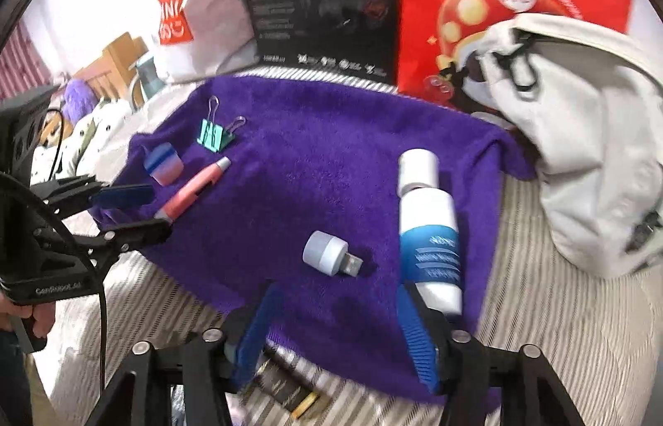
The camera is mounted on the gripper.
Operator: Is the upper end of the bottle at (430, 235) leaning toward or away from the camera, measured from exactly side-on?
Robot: away from the camera
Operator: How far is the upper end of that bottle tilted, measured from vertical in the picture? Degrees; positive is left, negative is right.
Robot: 10
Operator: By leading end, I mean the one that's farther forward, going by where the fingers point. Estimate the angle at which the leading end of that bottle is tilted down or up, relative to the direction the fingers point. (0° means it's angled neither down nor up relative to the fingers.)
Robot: 40 degrees up
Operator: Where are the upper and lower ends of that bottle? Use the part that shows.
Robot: (411, 149) and (441, 321)
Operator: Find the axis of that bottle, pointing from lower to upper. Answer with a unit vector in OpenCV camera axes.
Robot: x=0.05, y=-0.80, z=0.59
